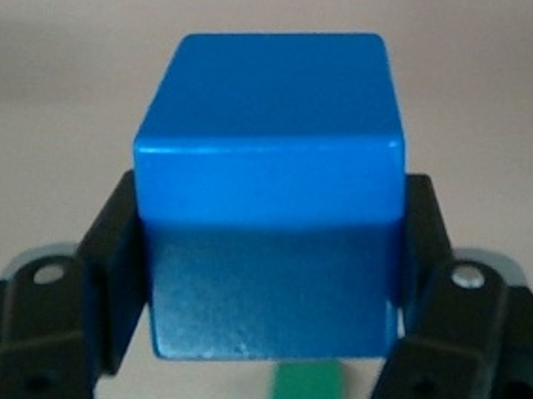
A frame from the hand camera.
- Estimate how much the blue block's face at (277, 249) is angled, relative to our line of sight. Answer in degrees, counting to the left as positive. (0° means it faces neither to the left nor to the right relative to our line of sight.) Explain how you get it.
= Normal (right, down, forward): x=-0.07, y=0.52, z=-0.85
Result: 3
